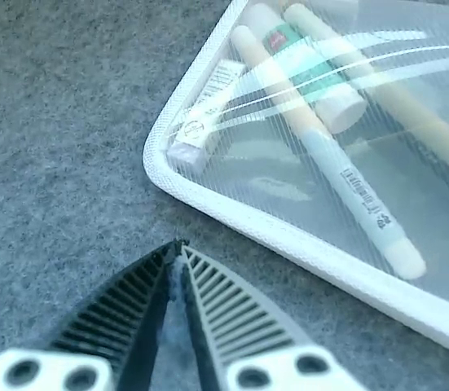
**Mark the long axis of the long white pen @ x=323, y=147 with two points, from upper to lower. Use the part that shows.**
x=237, y=27 and x=417, y=278

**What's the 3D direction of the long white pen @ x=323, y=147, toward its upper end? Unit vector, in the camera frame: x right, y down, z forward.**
[-0.42, -0.81, 0.41]

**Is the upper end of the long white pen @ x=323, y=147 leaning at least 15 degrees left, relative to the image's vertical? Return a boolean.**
True

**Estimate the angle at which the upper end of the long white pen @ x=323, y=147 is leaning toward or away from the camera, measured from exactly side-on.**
26 degrees away from the camera

